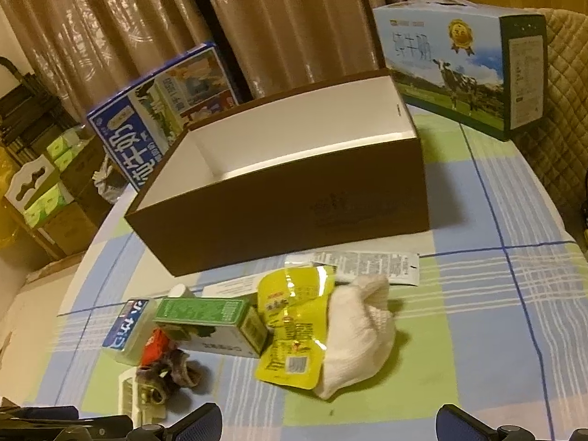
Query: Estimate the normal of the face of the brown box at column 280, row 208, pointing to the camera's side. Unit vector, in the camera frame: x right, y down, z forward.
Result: [-0.09, 0.66, -0.75]
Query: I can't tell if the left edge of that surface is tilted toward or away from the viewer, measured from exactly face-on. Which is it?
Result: away
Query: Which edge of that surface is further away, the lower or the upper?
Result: lower
